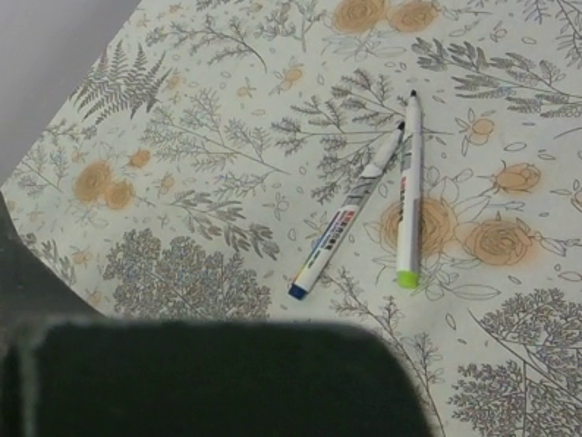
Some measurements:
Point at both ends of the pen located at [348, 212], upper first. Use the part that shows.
[404, 122] and [293, 297]
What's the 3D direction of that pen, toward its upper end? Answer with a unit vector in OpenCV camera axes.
(0.51, -0.85, 0.15)
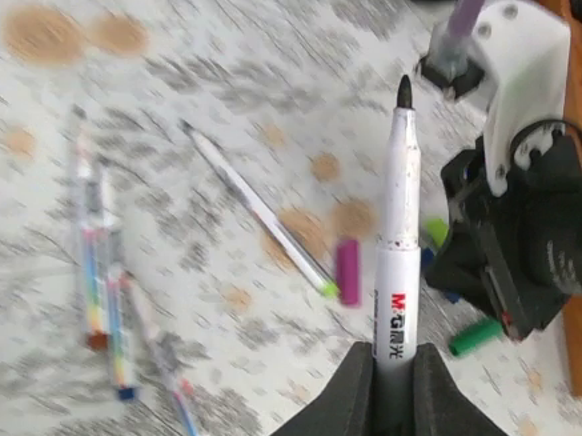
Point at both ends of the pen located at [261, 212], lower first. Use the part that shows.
[334, 295] and [183, 120]
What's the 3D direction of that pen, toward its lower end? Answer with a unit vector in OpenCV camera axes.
(0.64, 0.75, -0.16)
